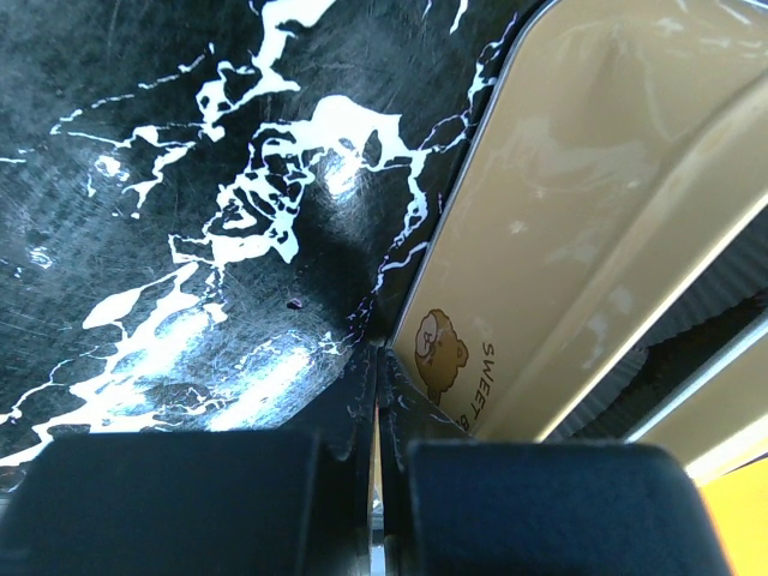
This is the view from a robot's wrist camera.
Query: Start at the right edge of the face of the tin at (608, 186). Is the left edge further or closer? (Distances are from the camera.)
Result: further
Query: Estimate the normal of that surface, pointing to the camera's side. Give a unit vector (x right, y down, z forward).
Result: (-0.84, 0.00, -0.55)
